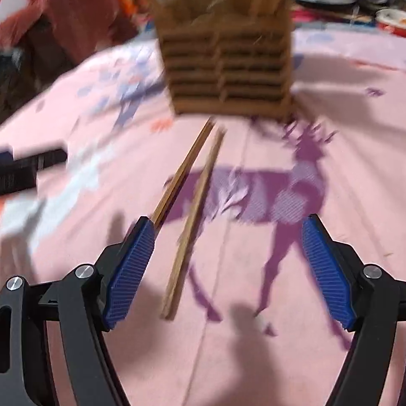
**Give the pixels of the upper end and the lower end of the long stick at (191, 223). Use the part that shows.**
(220, 127) and (165, 319)

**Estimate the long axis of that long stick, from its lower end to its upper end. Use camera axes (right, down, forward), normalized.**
x=0.22, y=-0.79, z=0.57

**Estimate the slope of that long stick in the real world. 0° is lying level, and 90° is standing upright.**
1 deg

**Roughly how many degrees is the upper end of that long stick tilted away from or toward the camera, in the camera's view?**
35 deg away

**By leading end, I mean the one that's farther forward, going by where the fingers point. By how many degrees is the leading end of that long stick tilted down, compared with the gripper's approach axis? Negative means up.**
-27

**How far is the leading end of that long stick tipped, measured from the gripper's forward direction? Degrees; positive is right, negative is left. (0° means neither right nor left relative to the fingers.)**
10

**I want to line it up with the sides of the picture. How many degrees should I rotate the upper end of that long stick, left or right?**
turn it 16 deg left

